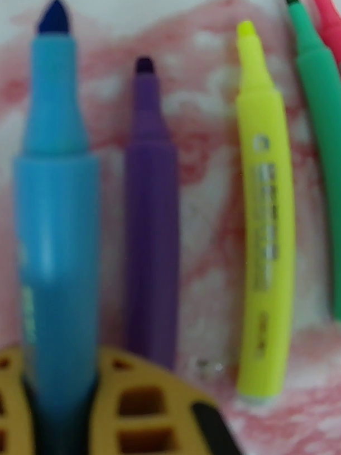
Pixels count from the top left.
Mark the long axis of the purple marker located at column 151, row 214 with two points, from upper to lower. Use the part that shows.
column 144, row 56 and column 147, row 370

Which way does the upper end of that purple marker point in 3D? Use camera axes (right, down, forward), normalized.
x=-0.02, y=-1.00, z=0.06

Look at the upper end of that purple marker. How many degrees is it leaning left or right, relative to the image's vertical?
0°

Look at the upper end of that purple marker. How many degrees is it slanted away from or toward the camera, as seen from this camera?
away from the camera by 7°

